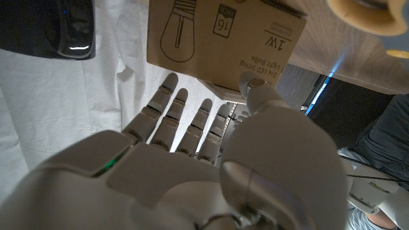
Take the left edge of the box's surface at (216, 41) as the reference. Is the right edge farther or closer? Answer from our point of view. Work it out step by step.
Normal (right, down, forward): (0.08, 0.42, -0.90)
Result: Farther.
